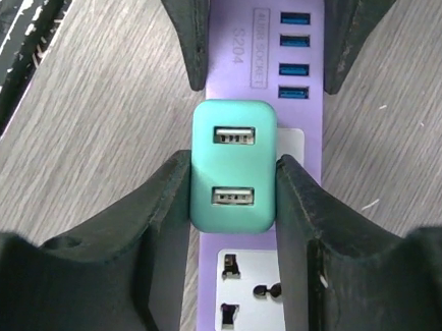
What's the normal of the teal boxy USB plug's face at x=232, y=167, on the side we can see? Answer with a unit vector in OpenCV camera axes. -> x=-0.01, y=-0.02, z=-1.00
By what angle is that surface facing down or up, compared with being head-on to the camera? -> 1° up
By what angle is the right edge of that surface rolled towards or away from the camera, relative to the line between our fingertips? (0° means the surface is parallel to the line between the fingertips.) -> 2° away from the camera
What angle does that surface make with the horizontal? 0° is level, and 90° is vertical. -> 10°
